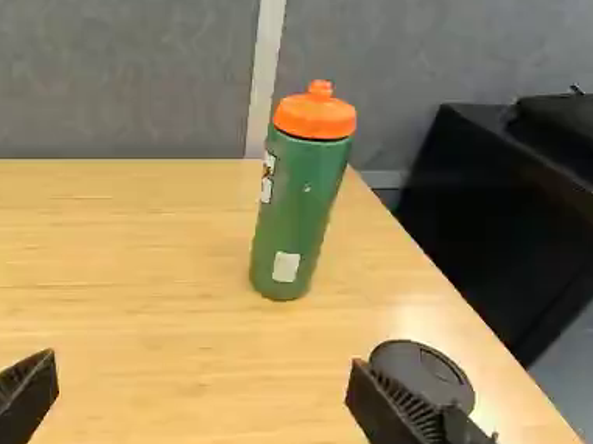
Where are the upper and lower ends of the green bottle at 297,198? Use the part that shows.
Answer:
321,80 and 275,300
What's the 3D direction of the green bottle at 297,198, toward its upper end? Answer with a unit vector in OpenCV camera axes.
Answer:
x=0.17, y=-0.86, z=-0.48
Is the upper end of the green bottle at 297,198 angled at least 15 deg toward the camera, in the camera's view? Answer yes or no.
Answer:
yes
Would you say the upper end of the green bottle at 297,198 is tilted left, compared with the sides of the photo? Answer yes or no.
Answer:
no
